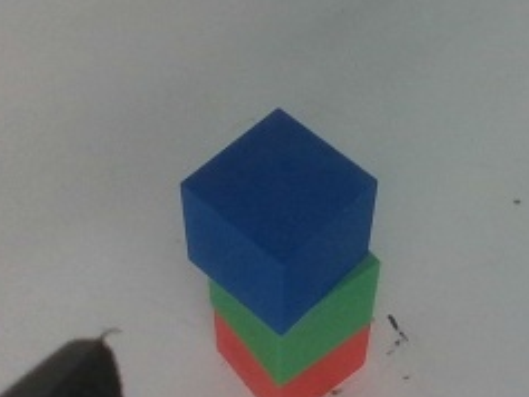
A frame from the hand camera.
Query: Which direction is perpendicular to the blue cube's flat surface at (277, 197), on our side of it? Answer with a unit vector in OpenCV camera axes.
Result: (-0.04, -0.50, -0.87)
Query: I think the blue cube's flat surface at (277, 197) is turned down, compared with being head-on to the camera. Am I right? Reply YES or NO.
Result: NO
